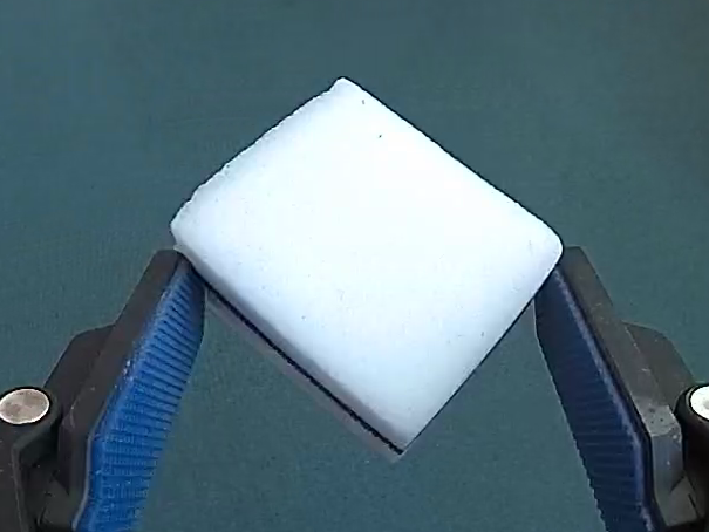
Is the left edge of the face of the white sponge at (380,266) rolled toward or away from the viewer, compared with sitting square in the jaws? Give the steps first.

Normal (right, down, forward): x=0.13, y=-0.40, z=-0.91
Line between the fingertips: x=1.00, y=0.01, z=-0.01
Result: toward

